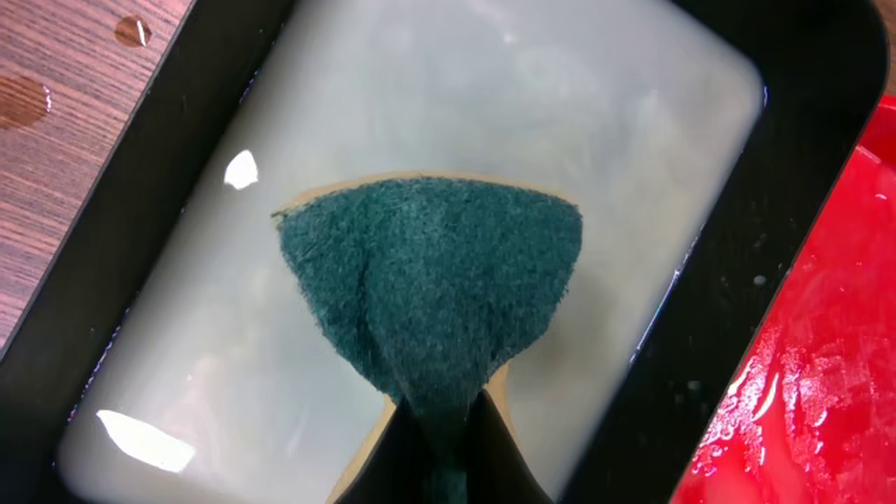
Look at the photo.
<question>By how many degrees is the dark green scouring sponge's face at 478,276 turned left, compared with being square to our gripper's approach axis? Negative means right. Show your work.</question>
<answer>Normal (right, down, forward): x=0.13, y=-0.02, z=-0.99
Fingers: x=0.00, y=-0.44, z=0.90
Result: -8</answer>
